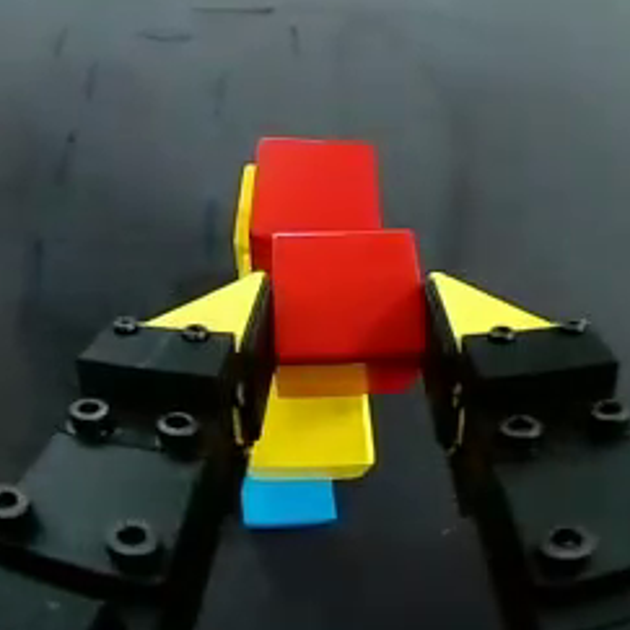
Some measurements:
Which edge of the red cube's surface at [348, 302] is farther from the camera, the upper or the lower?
the upper edge

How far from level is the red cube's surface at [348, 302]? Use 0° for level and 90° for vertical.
6 deg

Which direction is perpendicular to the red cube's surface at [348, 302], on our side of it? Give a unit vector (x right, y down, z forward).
(0.03, -0.31, -0.95)

